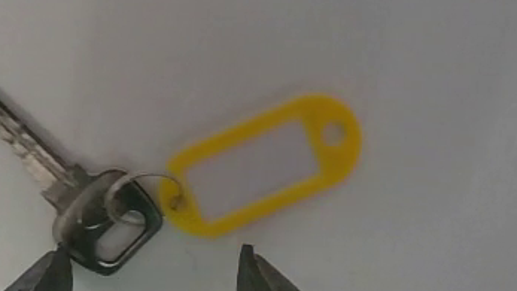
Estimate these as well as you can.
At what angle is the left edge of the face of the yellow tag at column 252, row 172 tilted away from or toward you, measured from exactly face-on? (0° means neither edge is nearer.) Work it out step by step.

Normal (right, down, forward): (0.16, 0.11, -0.98)
Result: Toward by 9°

